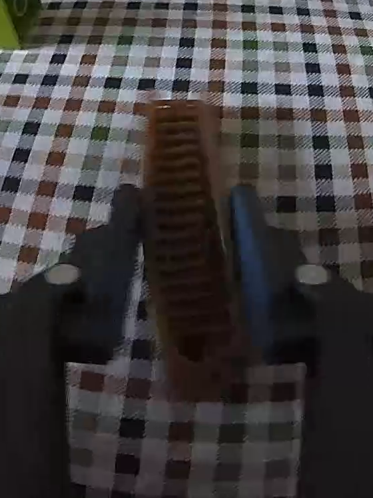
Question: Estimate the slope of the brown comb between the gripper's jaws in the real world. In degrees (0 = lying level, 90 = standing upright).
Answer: 5 deg.

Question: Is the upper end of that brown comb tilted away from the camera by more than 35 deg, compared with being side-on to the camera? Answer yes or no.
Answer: No.

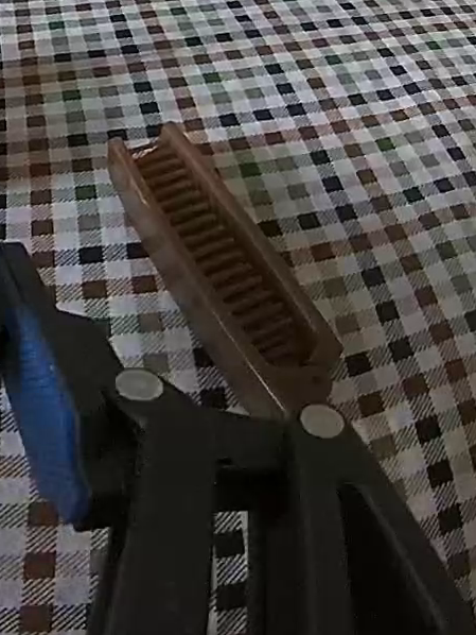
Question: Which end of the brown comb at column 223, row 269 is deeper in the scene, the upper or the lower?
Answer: Upper.

